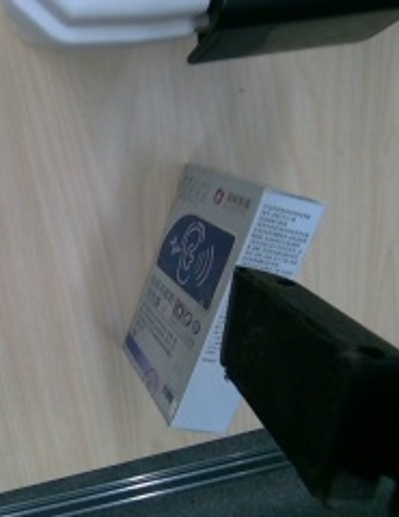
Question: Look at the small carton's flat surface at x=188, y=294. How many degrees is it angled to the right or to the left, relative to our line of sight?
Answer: Left by 59 degrees

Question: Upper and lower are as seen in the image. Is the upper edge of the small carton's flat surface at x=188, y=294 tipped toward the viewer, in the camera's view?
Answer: No

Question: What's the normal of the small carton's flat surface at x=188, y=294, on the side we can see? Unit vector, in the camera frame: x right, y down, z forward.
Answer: x=-0.84, y=-0.19, z=-0.51

